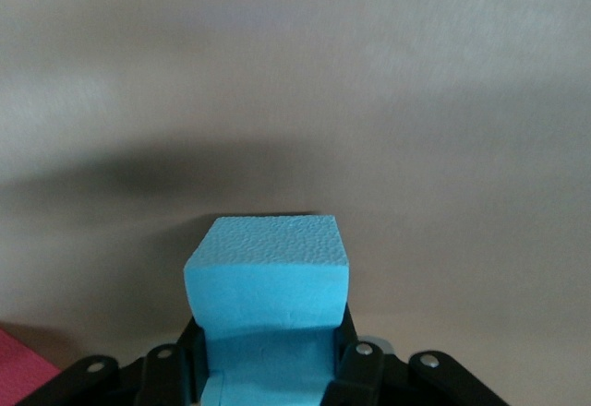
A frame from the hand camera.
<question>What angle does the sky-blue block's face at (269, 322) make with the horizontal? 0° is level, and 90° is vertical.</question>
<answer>2°.</answer>
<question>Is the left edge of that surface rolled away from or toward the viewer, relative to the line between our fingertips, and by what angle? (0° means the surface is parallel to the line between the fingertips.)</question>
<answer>Away by 1°.</answer>
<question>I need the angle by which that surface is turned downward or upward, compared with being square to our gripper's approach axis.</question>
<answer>Down by 6°.</answer>
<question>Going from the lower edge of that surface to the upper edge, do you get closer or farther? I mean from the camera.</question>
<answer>Closer.</answer>
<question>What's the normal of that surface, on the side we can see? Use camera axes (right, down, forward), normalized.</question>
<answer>(-0.02, 0.26, -0.97)</answer>
